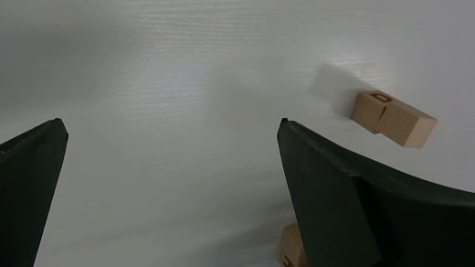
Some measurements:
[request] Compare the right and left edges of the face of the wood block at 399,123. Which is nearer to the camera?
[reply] right
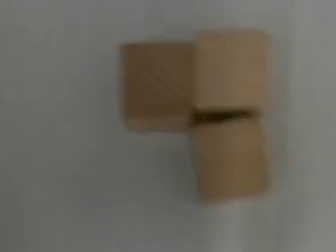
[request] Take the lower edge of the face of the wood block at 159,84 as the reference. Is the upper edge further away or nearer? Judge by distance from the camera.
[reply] further away
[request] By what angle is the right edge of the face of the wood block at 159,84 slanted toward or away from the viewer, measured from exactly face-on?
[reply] 4° toward
